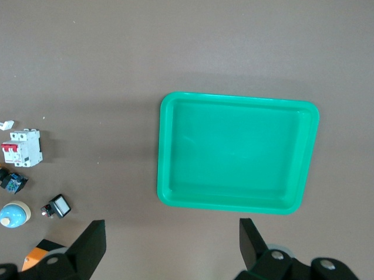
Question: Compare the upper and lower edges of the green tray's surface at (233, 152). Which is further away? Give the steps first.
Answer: Normal (right, down, forward): [-0.04, 0.24, -0.97]
Result: Lower.

